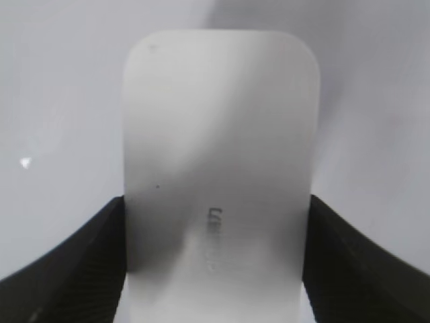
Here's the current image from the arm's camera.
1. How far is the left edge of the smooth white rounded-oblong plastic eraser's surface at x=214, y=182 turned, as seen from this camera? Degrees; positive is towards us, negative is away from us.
-2
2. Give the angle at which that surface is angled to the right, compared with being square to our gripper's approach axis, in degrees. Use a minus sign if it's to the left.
-4
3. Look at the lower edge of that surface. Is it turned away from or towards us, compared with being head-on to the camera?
away
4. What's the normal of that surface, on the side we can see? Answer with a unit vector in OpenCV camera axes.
(-0.04, 0.18, -0.98)
